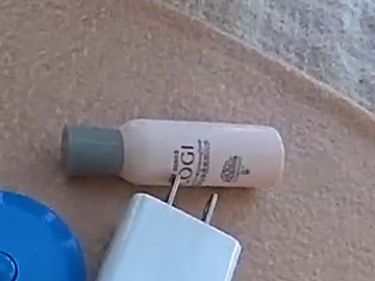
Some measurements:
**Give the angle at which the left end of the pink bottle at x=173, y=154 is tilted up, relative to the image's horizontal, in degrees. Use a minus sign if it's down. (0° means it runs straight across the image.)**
2

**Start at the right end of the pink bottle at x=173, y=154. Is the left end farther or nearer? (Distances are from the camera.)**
Nearer

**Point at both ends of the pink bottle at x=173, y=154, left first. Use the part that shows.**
x=61, y=151 and x=283, y=158

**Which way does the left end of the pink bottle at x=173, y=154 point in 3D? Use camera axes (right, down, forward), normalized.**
x=-0.96, y=-0.02, z=-0.29

